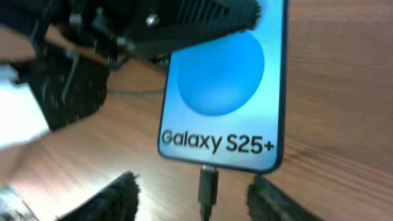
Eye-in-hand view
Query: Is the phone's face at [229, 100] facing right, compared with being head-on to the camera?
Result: No.
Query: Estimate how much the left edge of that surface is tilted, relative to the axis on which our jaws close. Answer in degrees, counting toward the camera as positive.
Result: -28
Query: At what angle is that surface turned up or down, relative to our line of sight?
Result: 16 degrees up.
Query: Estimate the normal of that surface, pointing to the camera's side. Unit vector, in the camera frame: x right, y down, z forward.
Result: (-0.46, -0.21, -0.86)
